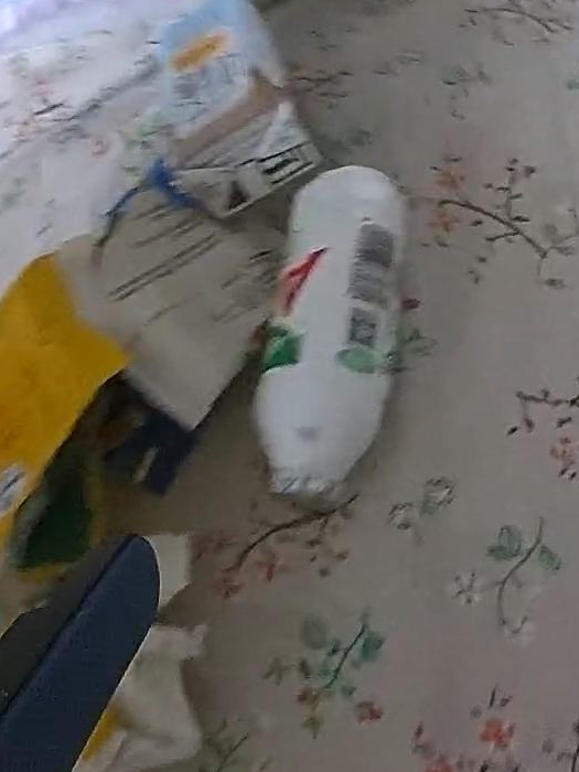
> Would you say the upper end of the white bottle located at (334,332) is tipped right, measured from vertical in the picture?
yes
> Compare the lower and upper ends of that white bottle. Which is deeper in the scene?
the upper end
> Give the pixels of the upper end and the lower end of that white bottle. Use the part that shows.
(364,166) and (308,498)
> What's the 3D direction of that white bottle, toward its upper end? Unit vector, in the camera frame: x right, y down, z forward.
[0.17, -0.94, 0.31]
